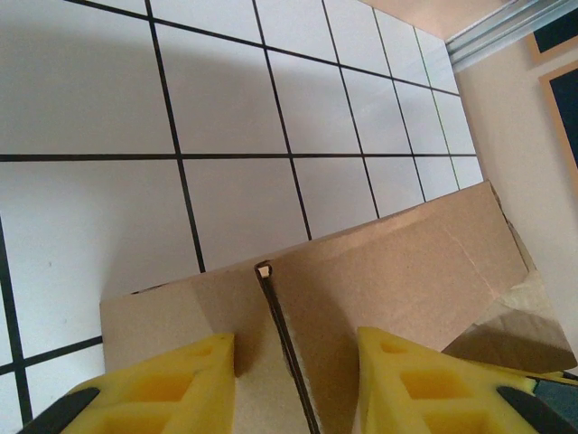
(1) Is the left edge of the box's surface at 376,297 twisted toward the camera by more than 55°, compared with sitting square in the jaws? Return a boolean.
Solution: false
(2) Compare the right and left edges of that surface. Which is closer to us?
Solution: left
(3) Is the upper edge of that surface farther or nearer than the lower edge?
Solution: farther
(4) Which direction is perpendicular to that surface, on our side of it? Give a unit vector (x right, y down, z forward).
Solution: (0.63, -0.24, -0.74)
